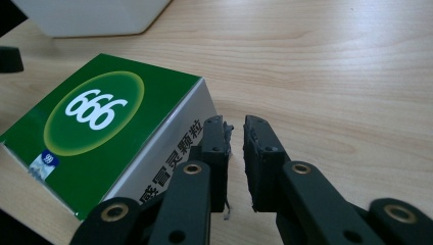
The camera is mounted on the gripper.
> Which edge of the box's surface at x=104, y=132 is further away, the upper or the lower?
upper
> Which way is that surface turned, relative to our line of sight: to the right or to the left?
left
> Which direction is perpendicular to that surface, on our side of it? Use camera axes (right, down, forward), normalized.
[-0.22, -0.59, -0.78]
